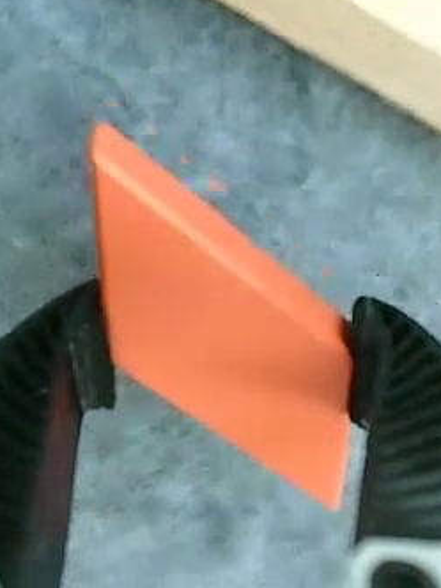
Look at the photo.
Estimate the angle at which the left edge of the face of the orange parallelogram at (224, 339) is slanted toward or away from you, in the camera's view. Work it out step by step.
Normal (right, down, forward): x=-0.05, y=0.62, z=-0.78
Result: Away from me by 4°
